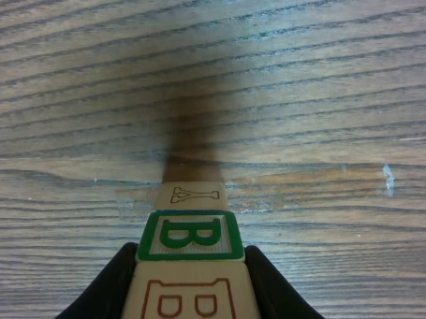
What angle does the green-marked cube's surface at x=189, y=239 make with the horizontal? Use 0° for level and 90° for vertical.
85 degrees

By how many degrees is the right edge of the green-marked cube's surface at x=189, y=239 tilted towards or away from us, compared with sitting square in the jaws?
1 degree away from us

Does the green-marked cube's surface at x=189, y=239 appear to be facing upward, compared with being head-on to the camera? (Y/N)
Y

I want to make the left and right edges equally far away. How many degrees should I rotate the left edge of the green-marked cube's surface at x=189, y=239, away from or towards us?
0 degrees

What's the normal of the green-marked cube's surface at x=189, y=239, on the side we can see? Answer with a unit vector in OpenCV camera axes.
x=0.03, y=-0.93, z=-0.36

